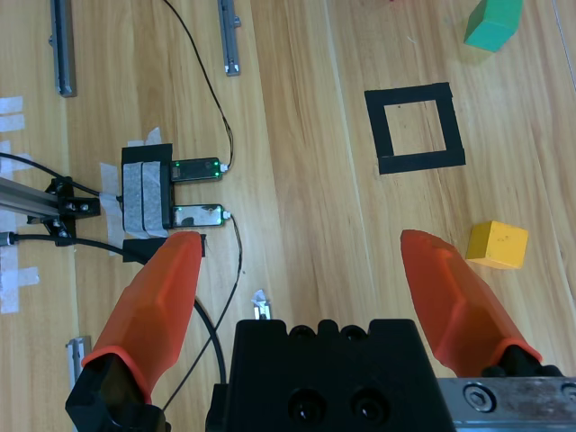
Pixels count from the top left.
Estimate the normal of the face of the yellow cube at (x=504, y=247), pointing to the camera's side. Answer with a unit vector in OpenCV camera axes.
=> [0.03, -0.15, -0.99]
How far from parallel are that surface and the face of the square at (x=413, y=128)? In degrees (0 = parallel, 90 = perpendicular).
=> 0°.
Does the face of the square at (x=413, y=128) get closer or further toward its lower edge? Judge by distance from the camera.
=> Closer.
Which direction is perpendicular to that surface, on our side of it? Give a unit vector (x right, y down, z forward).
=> [0.03, -0.15, -0.99]
